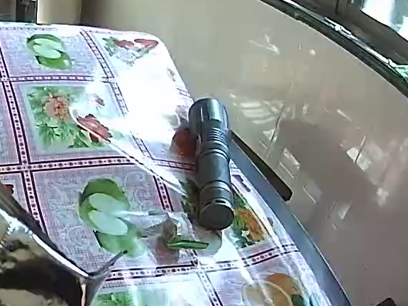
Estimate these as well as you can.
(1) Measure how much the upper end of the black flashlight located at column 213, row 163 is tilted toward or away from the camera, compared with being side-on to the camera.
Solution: Away by 48 degrees
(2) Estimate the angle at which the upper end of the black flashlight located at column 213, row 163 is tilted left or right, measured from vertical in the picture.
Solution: Left by 5 degrees
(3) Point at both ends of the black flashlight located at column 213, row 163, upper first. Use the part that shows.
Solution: column 205, row 97 and column 216, row 230
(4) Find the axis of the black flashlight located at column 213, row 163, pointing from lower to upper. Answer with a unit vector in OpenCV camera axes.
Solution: x=-0.04, y=-0.67, z=0.74
